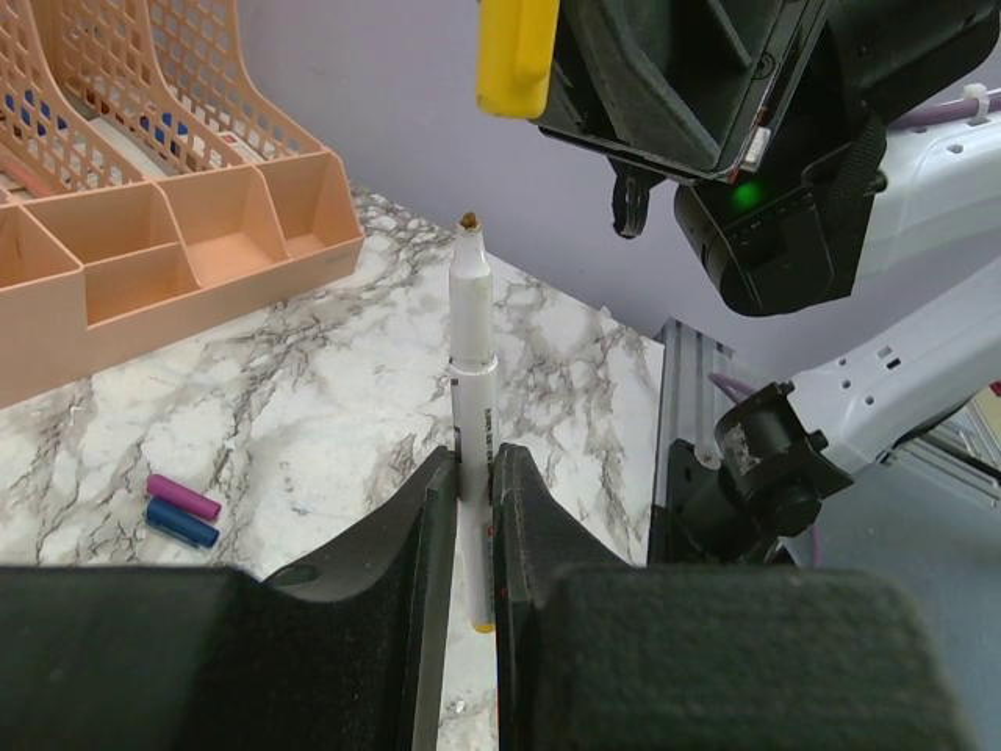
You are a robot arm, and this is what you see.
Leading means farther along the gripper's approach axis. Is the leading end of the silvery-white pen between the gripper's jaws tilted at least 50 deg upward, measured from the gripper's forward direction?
Yes
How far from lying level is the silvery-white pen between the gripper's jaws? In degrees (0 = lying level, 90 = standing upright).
60 deg
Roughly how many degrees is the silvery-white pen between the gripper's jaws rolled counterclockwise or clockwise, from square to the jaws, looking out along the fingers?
0 deg
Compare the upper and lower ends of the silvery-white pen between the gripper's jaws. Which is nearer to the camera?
Upper
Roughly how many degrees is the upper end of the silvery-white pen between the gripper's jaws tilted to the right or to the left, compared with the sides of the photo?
Left by 1 deg
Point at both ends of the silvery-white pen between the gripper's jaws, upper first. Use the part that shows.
(469, 213) and (479, 633)
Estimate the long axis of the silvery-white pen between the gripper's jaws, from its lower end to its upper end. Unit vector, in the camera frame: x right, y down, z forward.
x=0.00, y=-0.91, z=-0.41
